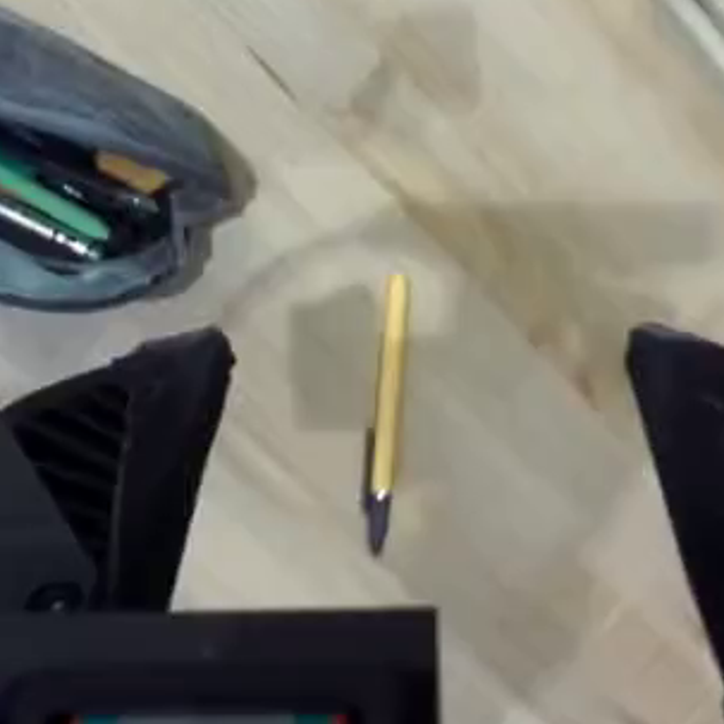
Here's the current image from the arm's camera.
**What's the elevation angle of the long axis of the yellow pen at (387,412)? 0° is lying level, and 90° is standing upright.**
0 deg

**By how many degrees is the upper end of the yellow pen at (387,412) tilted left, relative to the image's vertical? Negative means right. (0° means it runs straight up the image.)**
-6

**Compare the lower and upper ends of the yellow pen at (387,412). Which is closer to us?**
the upper end

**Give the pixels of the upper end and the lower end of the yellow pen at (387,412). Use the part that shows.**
(401,275) and (372,555)

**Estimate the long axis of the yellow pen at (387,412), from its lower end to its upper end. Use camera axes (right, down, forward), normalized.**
[0.10, -0.98, -0.16]

